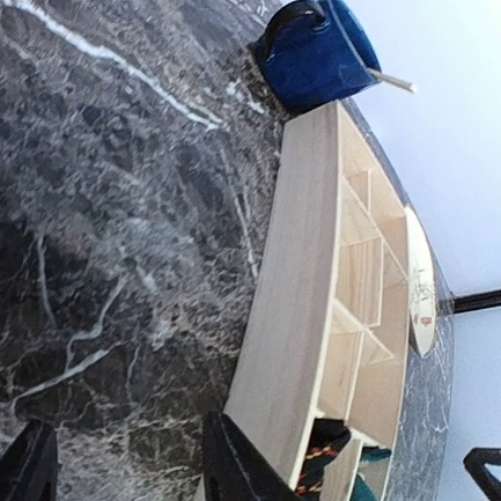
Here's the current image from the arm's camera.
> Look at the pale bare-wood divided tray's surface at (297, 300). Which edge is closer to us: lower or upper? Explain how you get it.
Normal (right, down, forward): x=-0.58, y=-0.53, z=-0.63
Result: Lower
